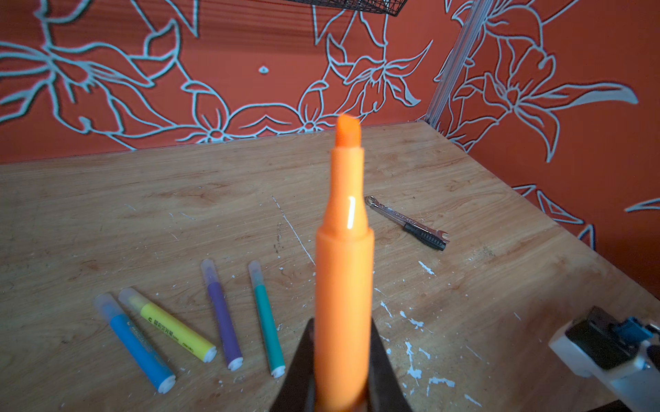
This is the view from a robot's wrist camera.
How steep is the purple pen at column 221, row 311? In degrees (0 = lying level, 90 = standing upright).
1 deg

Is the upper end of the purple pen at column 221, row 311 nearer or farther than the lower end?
farther

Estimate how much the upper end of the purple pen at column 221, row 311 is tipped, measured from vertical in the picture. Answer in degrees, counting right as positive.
-16

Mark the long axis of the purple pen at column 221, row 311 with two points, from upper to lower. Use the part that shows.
column 205, row 259 and column 238, row 368

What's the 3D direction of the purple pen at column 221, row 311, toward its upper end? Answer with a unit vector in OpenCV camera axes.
(-0.54, -0.64, 0.55)

